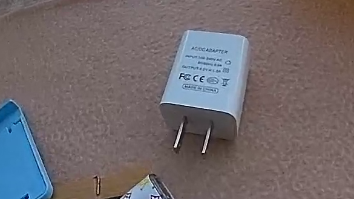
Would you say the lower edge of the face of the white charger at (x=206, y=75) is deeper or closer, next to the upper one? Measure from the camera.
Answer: Closer.
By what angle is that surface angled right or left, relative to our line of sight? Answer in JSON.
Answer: {"direction": "left", "degrees": 6}
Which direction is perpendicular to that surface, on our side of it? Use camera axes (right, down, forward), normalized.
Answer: [-0.15, -0.58, -0.80]
